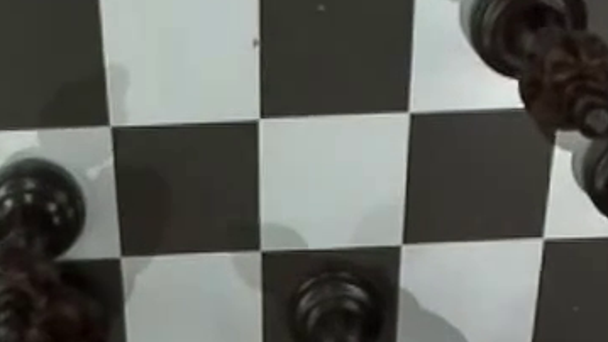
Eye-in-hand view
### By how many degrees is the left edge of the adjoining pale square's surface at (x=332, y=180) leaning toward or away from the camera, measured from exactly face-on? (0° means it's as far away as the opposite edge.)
toward by 6°

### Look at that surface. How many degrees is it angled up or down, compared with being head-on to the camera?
down by 24°

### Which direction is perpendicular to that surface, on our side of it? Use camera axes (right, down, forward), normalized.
(0.07, 0.39, -0.92)

